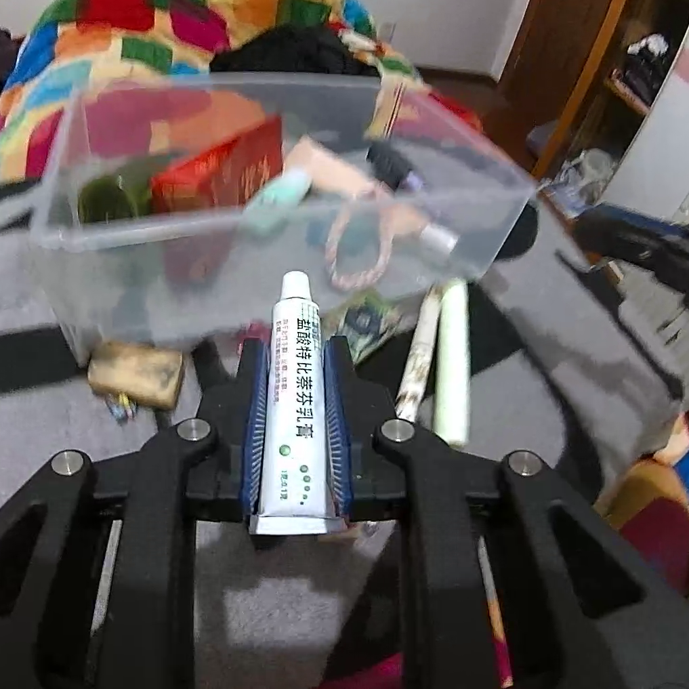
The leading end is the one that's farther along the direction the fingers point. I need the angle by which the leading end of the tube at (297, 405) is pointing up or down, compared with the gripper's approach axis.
22° up.

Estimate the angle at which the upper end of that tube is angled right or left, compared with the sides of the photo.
0°.

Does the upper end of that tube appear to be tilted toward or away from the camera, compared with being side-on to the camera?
Away.

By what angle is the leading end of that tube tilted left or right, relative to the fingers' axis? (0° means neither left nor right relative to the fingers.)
1° right.

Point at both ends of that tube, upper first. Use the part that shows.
(298, 271) and (296, 537)

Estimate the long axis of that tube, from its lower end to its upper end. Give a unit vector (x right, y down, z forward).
x=-0.07, y=-0.78, z=0.62

